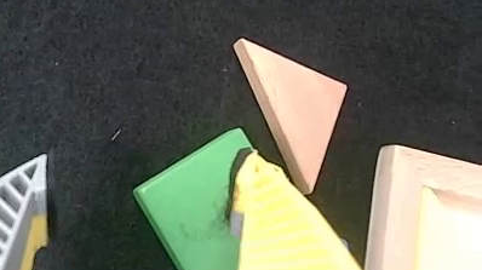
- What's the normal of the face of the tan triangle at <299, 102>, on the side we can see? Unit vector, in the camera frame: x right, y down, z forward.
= x=0.35, y=-0.13, z=-0.93
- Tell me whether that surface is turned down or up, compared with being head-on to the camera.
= up
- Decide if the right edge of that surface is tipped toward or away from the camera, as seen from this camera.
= away from the camera
